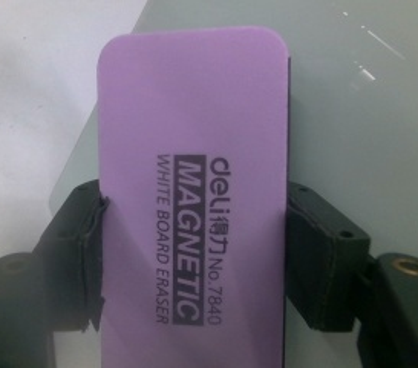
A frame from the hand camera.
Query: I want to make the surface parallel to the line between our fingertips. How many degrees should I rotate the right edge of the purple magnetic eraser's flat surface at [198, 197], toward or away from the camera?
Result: Turn it away from the camera by 10 degrees.
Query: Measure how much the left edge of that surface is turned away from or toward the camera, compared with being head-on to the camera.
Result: Away by 3 degrees.
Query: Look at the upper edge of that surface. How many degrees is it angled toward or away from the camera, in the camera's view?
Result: Toward by 4 degrees.
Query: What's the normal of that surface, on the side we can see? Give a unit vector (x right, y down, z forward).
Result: [-0.02, 0.03, -1.00]
